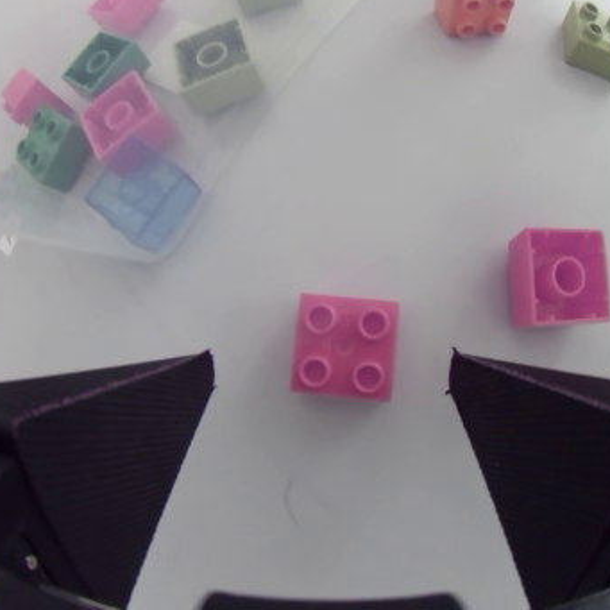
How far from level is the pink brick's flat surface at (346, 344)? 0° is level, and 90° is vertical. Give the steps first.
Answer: Normal (right, down, forward): (-0.11, -0.04, -0.99)
Up: (-0.16, -0.10, -0.98)
Result: 5 degrees
